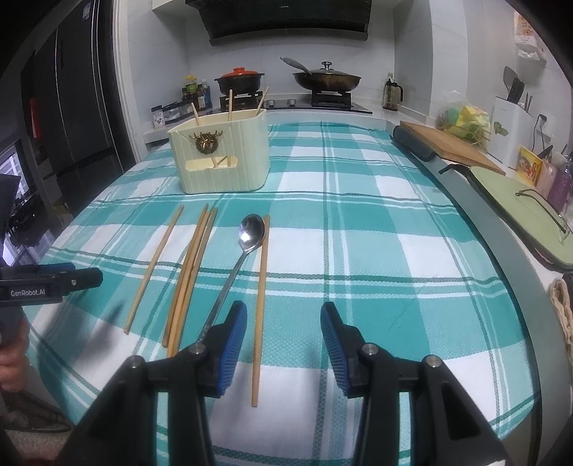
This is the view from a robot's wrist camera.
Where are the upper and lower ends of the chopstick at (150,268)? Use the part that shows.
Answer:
(183,205) and (125,333)
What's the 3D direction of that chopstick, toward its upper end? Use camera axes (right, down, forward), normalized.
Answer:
[-0.04, -0.63, 0.77]
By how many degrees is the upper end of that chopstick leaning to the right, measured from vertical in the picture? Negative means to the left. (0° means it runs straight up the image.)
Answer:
24
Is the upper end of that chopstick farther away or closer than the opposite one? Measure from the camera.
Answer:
farther away
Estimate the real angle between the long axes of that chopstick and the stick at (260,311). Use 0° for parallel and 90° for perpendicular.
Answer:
2 degrees
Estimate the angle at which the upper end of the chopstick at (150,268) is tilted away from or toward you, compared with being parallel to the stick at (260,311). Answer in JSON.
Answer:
{"direction": "away", "degrees": 1}
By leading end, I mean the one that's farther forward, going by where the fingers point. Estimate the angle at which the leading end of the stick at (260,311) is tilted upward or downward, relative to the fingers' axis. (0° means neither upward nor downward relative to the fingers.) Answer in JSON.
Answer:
{"direction": "up", "degrees": 28}
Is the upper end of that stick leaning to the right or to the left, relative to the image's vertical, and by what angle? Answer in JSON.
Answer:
{"direction": "right", "degrees": 4}
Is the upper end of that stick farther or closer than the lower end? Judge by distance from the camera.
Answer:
farther
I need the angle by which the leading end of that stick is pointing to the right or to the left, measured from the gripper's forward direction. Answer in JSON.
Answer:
{"direction": "none", "degrees": 0}
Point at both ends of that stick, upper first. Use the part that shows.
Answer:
(268,214) and (254,407)
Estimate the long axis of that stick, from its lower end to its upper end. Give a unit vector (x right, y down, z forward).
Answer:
[-0.01, -0.63, 0.78]
